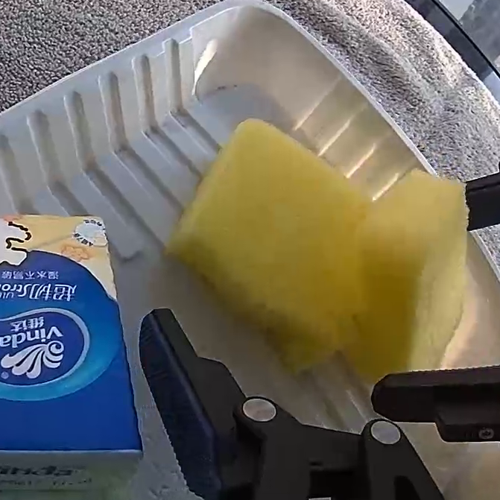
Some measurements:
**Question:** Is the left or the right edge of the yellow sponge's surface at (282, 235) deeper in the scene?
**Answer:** the right edge

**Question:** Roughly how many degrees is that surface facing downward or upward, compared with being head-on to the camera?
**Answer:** 20 degrees upward

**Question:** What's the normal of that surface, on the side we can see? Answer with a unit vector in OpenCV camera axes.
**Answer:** (0.37, -0.29, -0.89)

